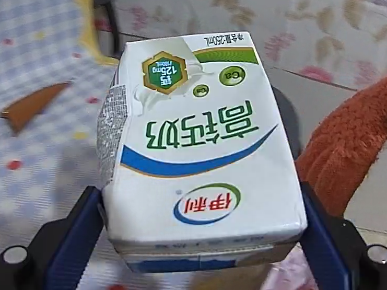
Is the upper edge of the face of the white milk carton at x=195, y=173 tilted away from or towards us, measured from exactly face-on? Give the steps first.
Normal (right, down, forward): x=-0.10, y=-0.64, z=-0.76
Result: away from us
